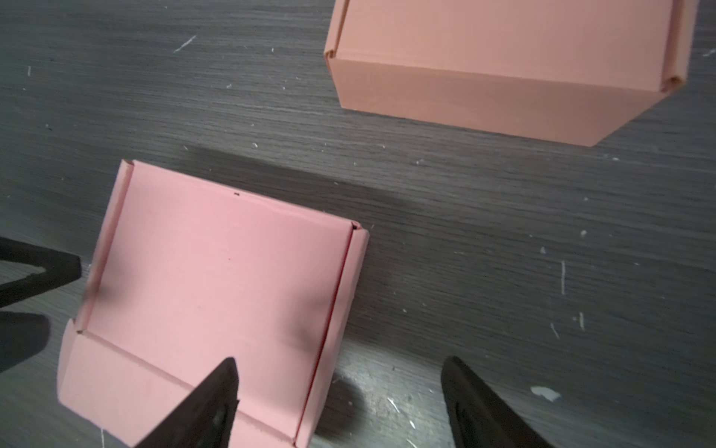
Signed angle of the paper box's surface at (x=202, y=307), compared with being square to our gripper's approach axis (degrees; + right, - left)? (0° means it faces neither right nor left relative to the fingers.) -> -15
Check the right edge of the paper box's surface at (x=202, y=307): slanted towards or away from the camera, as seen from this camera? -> Towards
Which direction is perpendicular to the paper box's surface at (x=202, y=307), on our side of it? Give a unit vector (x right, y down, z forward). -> (-0.16, -0.11, -0.98)
